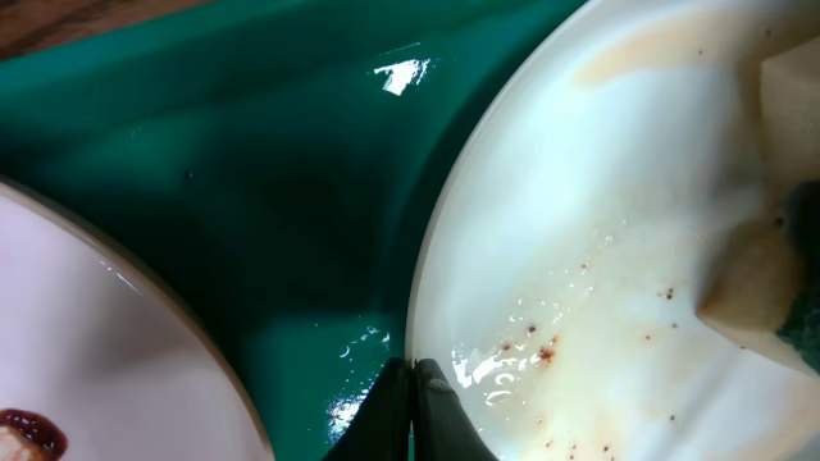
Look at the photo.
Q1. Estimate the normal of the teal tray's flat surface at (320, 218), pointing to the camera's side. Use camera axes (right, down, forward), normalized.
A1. (0.12, 0.24, -0.96)

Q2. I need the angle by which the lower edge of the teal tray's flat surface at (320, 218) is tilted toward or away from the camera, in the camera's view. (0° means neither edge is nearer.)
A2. away by 12°

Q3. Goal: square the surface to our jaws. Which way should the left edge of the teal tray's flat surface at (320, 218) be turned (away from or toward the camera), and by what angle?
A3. turn it away from the camera by 7°

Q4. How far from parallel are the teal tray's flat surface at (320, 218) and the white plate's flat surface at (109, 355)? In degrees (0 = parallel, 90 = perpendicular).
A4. 3°

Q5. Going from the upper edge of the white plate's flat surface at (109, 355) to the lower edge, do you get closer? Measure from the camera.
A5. no

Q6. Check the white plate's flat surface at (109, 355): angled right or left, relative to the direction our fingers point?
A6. right

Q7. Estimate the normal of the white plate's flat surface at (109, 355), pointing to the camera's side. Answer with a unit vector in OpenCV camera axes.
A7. (0.17, 0.25, -0.95)

